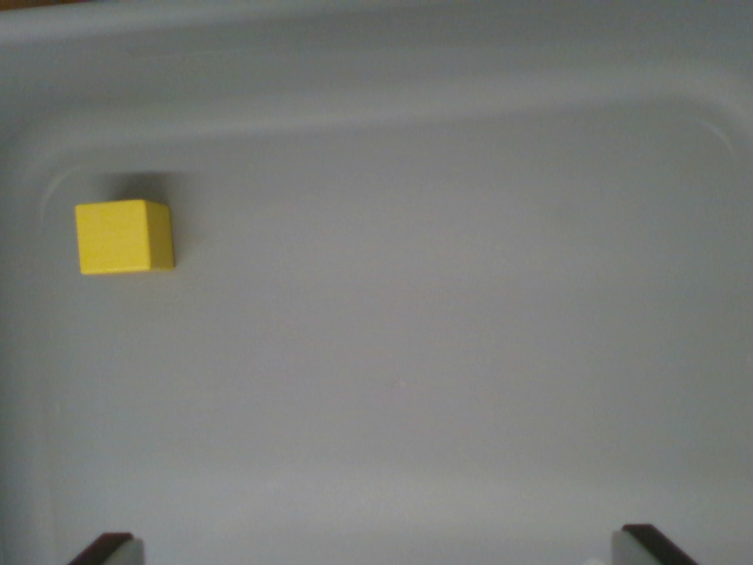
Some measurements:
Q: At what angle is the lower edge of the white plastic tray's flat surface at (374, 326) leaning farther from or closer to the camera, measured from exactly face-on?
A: 4 degrees farther from the camera
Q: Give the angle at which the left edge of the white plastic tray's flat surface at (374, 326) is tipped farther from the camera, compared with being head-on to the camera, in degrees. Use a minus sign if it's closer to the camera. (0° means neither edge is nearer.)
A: 4
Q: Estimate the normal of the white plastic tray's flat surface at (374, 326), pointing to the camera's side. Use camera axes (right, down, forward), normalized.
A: [-0.07, 0.01, -1.00]
